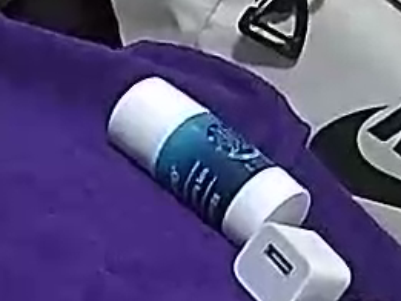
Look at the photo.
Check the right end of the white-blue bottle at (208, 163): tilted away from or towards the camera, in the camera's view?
Towards.
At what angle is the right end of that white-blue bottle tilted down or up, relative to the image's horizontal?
38 deg down.
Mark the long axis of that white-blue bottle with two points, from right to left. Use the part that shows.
(293, 233) and (119, 98)
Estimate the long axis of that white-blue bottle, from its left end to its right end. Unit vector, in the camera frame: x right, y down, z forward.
x=0.73, y=0.55, z=-0.41
